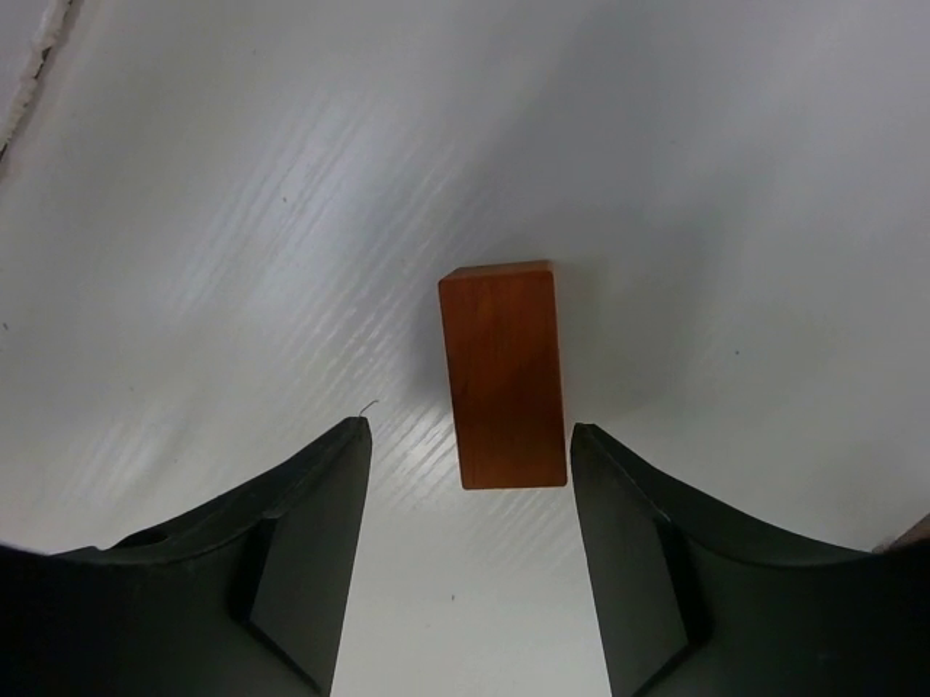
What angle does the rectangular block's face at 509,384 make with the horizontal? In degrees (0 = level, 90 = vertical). 1 deg.
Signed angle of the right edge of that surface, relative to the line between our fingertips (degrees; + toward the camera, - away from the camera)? 8
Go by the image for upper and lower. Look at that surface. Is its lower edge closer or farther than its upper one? Farther.
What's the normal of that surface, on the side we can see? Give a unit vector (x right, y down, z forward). x=-0.14, y=0.22, z=-0.96
